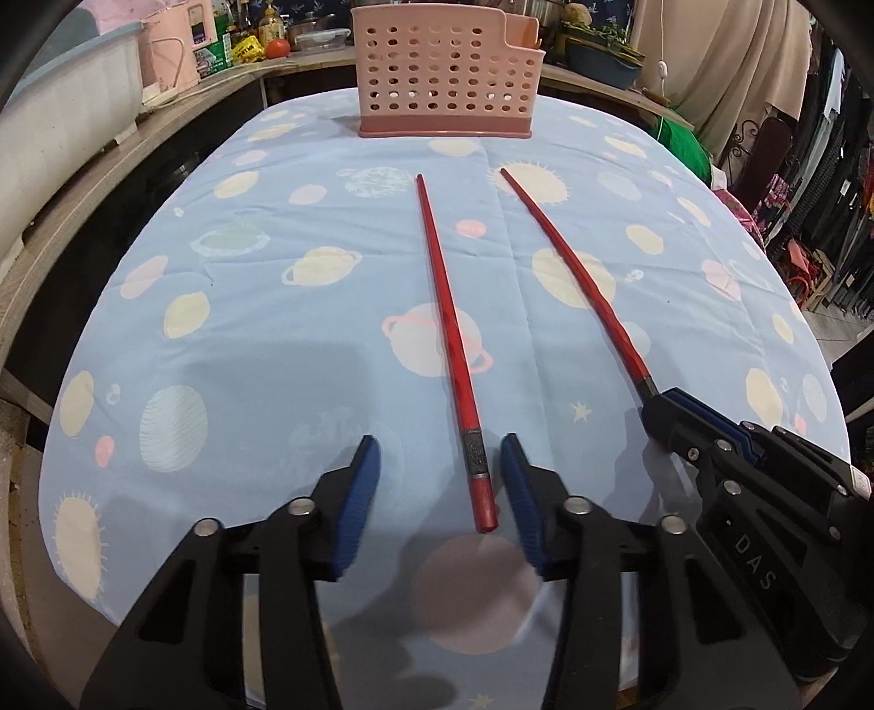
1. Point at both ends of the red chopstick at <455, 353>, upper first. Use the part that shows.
<418, 174> and <488, 532>
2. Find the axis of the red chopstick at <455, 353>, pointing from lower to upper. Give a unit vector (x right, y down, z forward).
[-0.14, -0.84, 0.52]
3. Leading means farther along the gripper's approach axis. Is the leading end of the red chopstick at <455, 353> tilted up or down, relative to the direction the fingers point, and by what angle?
43° up
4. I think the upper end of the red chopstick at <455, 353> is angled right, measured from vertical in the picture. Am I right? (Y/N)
N
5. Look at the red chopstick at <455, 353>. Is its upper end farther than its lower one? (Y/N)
Y
